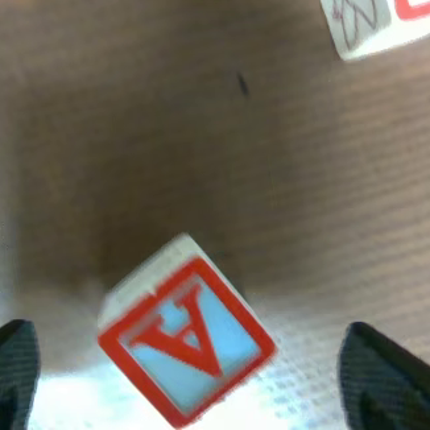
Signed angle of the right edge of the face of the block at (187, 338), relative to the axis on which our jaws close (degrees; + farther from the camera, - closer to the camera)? 4
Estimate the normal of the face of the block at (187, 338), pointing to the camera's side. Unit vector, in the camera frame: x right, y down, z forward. x=0.14, y=0.06, z=-0.99
